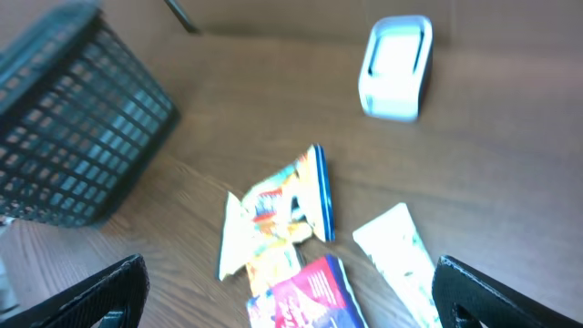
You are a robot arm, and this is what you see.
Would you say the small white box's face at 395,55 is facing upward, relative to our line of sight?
yes
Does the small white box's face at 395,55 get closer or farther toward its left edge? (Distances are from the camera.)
farther
